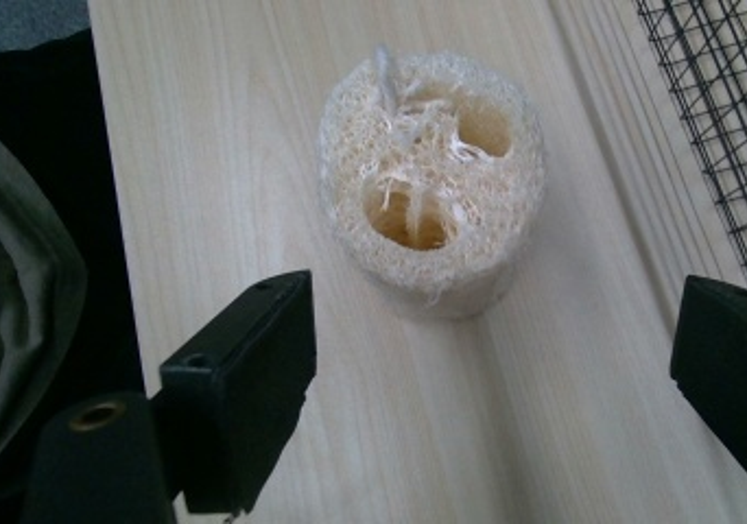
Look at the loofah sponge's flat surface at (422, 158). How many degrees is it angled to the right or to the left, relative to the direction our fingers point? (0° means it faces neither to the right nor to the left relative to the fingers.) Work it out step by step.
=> Normal (right, down, forward): [-0.06, -0.04, -1.00]
Fingers: [0.14, -0.31, 0.94]
Result: To the right by 5 degrees.
